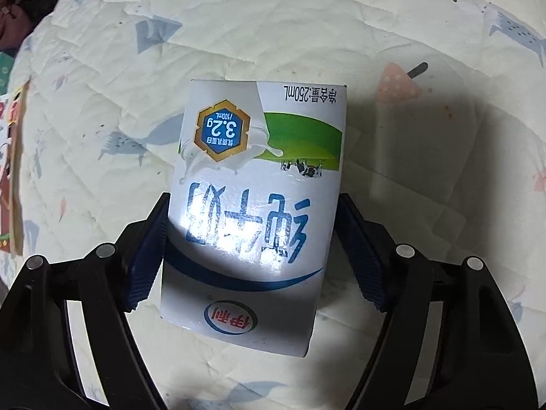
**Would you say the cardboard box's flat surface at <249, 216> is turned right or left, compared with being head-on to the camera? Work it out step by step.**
Normal (right, down, forward): x=-0.19, y=0.00, z=-0.98
Result: left

